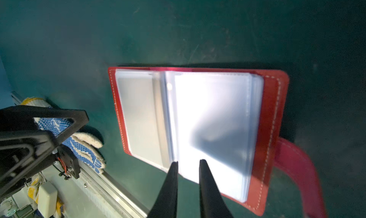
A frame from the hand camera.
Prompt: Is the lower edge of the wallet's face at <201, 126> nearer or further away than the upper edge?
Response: Further away

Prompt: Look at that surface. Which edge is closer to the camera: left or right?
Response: The right edge

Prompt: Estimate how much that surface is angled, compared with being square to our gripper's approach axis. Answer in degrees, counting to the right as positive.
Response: -27

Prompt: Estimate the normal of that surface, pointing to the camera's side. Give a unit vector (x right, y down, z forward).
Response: [-0.46, 0.35, -0.82]

